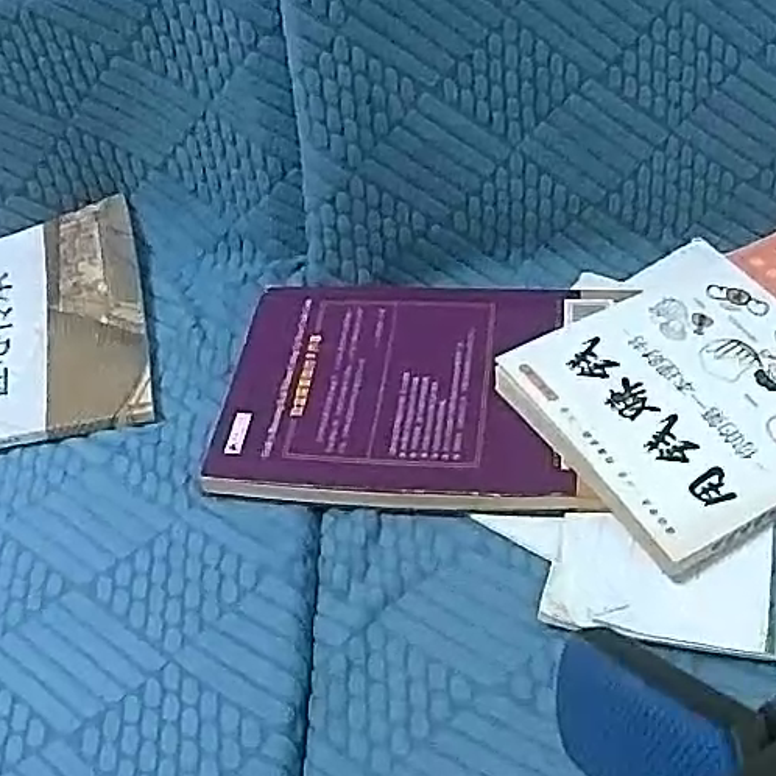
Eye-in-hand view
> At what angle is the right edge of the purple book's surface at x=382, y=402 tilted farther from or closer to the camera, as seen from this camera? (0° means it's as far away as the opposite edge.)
Closer by 7°
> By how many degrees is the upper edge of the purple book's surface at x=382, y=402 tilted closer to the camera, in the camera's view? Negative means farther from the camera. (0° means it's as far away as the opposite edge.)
-44
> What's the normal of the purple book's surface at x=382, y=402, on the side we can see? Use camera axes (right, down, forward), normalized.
(-0.09, -0.70, -0.71)
